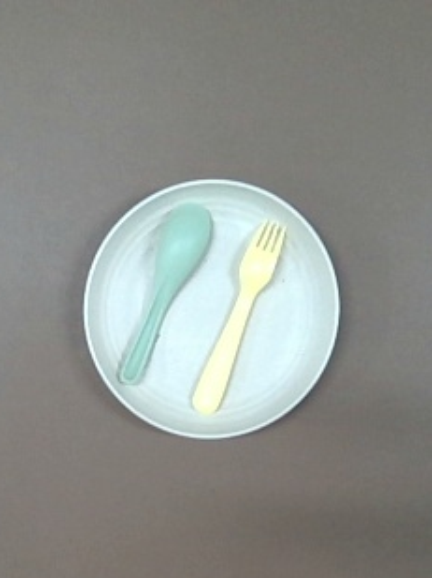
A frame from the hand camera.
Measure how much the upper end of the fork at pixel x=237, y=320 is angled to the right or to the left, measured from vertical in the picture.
right by 21°

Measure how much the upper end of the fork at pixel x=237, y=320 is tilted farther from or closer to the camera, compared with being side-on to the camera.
closer by 3°

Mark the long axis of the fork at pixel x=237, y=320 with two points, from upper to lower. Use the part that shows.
x=275, y=222 and x=201, y=413

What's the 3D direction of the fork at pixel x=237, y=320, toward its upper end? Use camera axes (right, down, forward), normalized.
[0.35, -0.93, -0.02]

